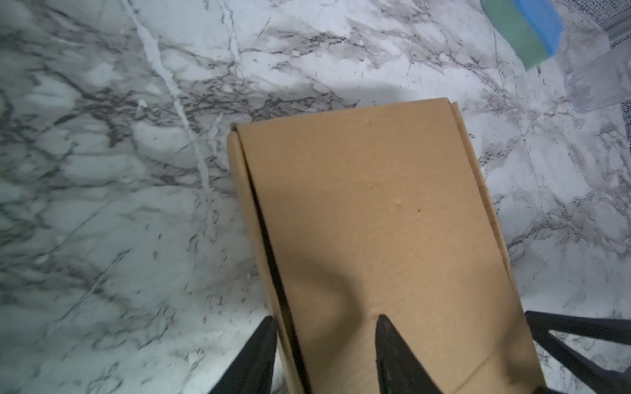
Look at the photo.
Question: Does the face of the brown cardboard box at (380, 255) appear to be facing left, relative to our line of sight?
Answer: no

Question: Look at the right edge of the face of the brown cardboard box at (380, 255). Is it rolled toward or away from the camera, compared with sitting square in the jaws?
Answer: away

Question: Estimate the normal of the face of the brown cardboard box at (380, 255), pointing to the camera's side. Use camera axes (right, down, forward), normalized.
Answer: x=0.33, y=-0.19, z=-0.93

